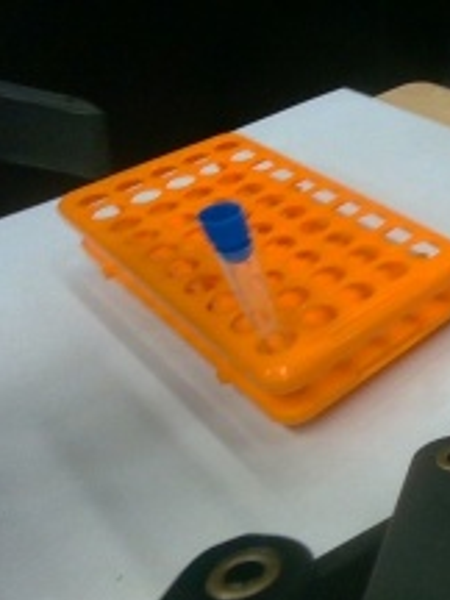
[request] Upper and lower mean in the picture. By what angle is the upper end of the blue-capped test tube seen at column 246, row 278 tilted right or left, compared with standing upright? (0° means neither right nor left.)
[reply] right by 1°
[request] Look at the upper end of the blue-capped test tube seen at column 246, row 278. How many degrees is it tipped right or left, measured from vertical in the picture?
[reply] left by 22°
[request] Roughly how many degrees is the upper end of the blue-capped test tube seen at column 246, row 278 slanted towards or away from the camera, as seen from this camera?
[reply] towards by 41°
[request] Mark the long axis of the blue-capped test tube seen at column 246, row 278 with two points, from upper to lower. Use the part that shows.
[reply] column 216, row 203 and column 276, row 350
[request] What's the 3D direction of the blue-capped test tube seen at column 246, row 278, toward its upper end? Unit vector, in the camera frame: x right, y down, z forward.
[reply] (-0.28, -0.69, -0.66)
